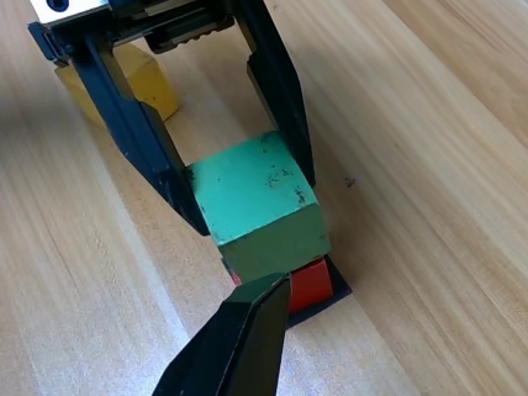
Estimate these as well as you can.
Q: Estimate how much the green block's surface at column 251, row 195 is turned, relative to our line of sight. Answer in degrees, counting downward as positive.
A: -37
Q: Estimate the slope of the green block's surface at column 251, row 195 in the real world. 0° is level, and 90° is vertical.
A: 1 degree
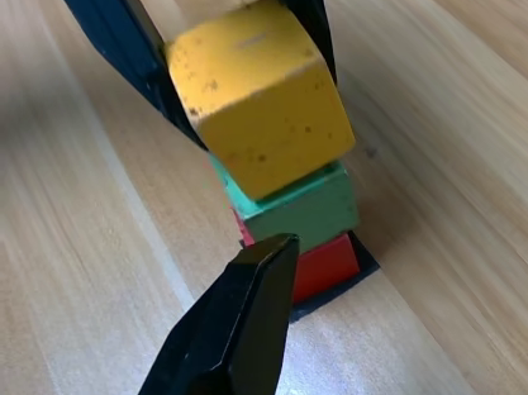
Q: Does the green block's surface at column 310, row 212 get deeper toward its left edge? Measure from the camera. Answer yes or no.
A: no
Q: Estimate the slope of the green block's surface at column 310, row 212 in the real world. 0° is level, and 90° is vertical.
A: 88 degrees
